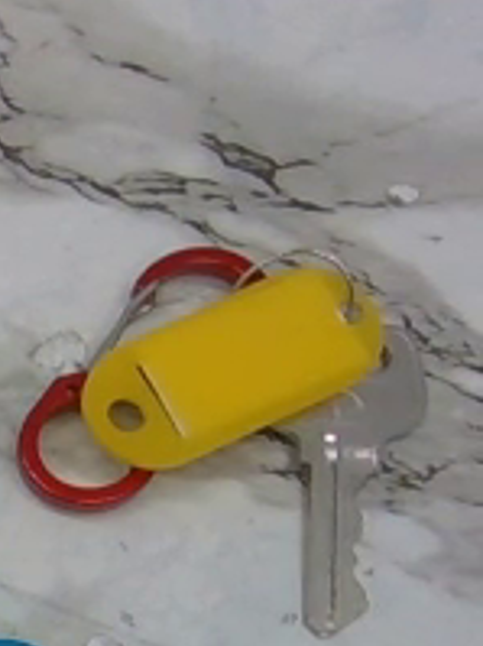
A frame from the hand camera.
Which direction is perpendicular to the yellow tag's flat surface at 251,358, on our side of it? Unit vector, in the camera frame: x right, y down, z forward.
x=0.36, y=-0.46, z=-0.81

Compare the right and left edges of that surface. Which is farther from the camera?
The right edge.

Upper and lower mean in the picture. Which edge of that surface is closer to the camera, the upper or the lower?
The lower edge.

